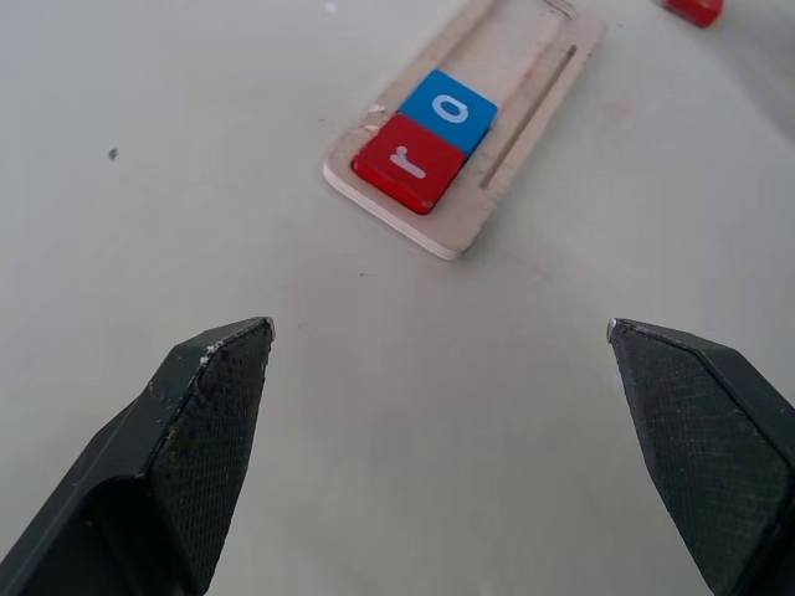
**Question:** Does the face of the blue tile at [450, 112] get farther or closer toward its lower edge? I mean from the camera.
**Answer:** Closer

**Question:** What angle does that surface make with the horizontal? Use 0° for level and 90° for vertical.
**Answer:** 1 degree

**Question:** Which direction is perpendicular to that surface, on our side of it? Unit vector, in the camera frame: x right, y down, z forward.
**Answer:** x=0.26, y=-0.41, z=-0.88

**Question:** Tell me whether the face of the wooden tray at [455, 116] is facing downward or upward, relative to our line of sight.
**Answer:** Upward

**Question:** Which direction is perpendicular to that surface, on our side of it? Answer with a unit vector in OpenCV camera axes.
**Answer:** x=0.26, y=-0.42, z=-0.87

